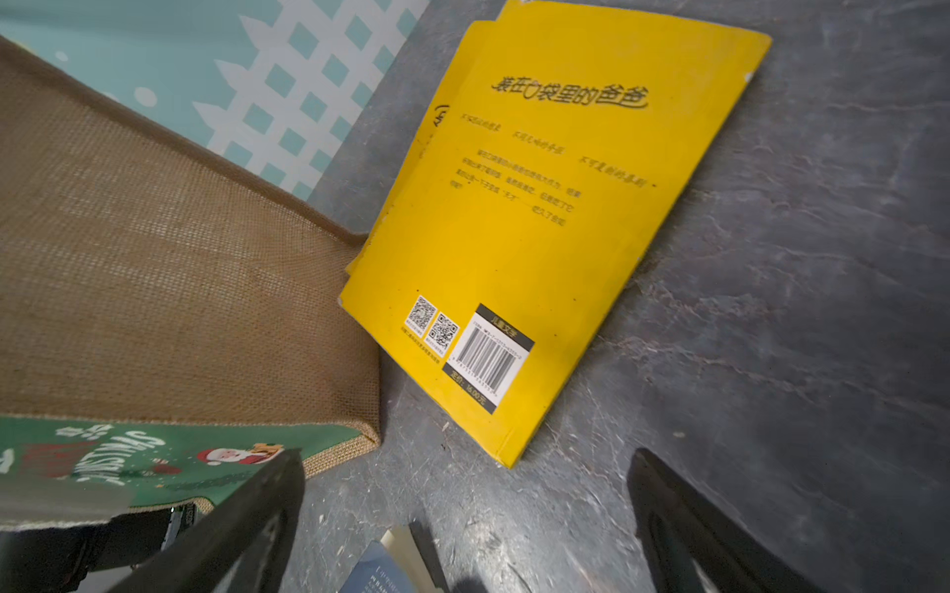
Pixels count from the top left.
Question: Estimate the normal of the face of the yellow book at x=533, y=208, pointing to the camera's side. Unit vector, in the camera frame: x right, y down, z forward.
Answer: [-0.42, -0.18, -0.89]

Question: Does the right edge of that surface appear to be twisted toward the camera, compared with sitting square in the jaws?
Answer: yes

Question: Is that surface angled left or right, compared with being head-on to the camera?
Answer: left

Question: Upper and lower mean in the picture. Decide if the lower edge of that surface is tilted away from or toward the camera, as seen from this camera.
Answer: toward the camera

